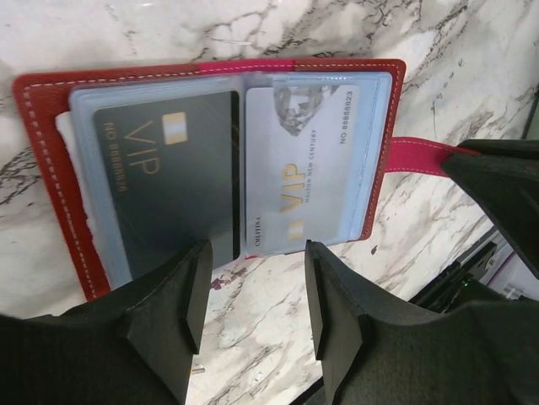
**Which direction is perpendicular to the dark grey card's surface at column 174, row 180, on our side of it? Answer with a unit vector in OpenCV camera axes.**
(0.61, 0.41, -0.68)

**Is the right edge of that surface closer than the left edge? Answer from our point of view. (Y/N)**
N

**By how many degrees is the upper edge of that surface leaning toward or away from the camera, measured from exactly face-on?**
toward by 23 degrees

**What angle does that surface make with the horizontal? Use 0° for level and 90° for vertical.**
2 degrees

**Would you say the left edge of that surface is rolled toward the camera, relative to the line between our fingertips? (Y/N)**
Y

